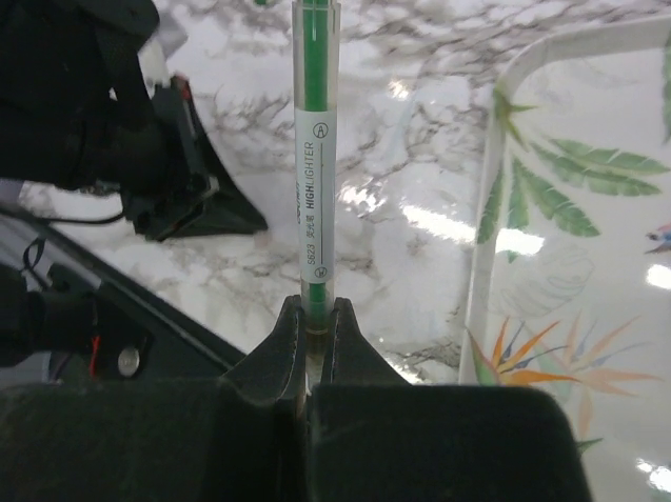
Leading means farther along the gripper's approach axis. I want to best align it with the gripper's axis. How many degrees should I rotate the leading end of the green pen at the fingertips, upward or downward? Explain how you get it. Ends: upper (x=315, y=0); lower (x=317, y=335)
Axis, lower to upper (right, down, forward): (0.02, -0.84, -0.55)
Fingers: (0.00, -0.76, 0.65)
Result: turn it down by 74 degrees
